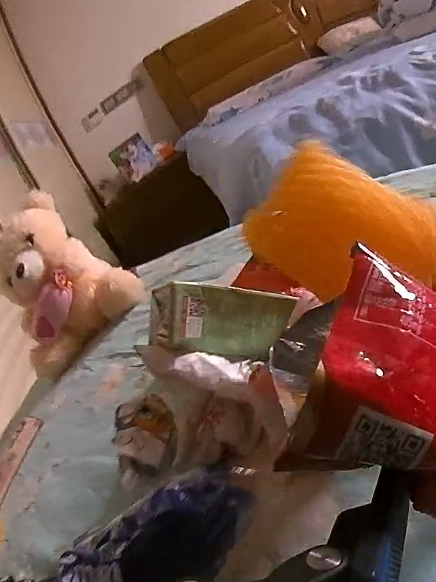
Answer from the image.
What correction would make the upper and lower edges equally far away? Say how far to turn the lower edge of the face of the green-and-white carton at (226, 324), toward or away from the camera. Turn it 4 degrees away from the camera
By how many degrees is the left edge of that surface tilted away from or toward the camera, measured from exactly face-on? 19 degrees toward
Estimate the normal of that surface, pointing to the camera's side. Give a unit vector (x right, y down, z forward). [0.31, -0.12, -0.94]
